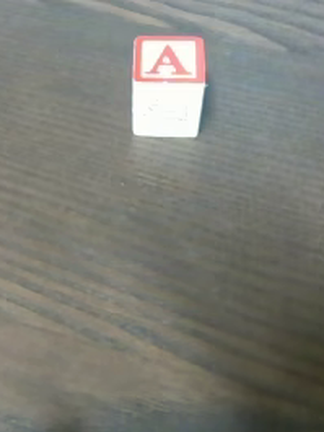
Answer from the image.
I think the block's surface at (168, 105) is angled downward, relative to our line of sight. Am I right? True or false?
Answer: True.
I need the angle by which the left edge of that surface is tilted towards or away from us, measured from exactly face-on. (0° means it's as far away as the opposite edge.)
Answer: 2 degrees away from us.
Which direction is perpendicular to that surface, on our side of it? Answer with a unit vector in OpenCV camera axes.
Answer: (-0.04, 0.80, -0.60)
